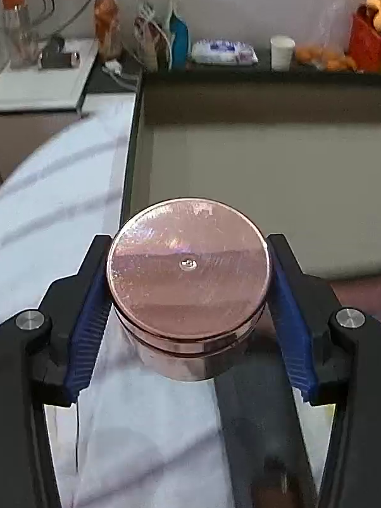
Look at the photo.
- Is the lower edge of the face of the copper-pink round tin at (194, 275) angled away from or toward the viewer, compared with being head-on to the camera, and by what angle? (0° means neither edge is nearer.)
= Toward by 20°
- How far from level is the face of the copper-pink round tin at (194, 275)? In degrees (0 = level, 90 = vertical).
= 11°
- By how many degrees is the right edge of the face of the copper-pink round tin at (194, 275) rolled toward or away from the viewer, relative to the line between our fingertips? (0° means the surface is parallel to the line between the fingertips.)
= Toward by 3°
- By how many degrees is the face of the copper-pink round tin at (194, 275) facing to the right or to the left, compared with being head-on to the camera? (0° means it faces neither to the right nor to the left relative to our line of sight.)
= Left by 1°
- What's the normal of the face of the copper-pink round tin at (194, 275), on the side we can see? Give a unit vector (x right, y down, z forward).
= (-0.03, -0.40, -0.92)
